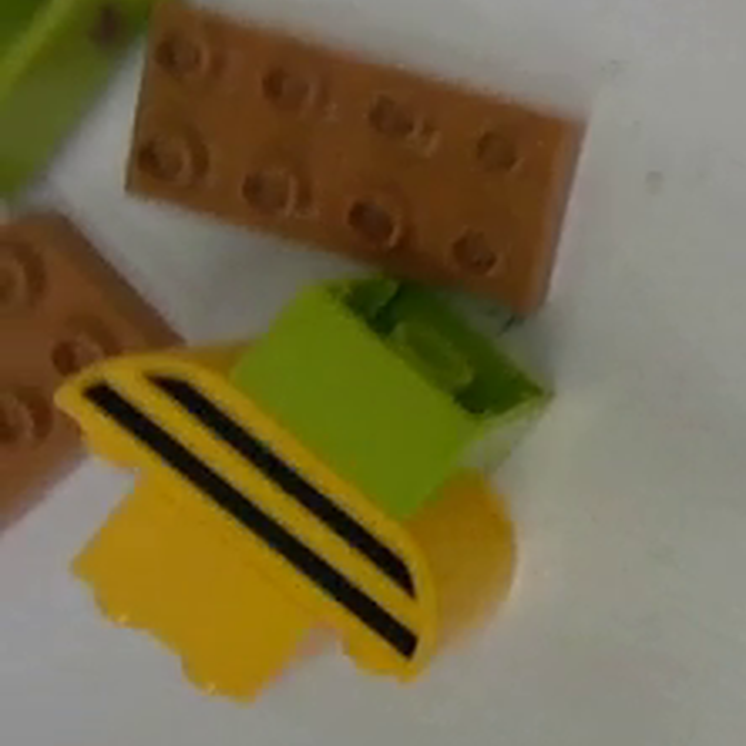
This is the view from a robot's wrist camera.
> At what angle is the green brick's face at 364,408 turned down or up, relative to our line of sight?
9° down
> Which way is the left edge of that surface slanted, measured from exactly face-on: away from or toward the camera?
away from the camera
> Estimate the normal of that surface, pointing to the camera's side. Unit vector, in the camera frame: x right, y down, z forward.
(-0.43, 0.12, -0.90)
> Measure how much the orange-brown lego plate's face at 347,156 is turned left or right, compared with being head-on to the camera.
26° left
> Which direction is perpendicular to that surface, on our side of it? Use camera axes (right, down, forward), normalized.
(-0.43, 0.13, -0.89)
